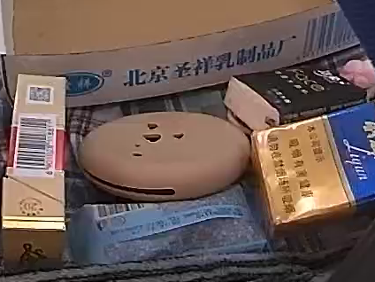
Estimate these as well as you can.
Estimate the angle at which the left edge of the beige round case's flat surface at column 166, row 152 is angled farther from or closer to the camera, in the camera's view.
closer by 5 degrees
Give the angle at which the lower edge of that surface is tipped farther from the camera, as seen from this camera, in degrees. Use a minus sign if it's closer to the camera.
-61
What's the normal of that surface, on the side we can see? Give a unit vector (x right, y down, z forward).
(0.04, -0.89, -0.46)
